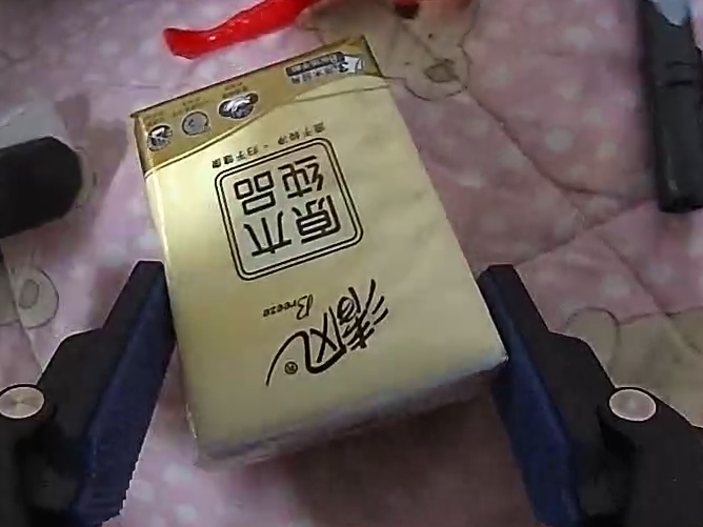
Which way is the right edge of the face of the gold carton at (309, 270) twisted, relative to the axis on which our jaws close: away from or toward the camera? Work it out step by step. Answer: Normal (right, down, forward): [-0.13, -0.33, -0.93]
Line between the fingertips: [1.00, 0.00, 0.05]
Result: Toward the camera
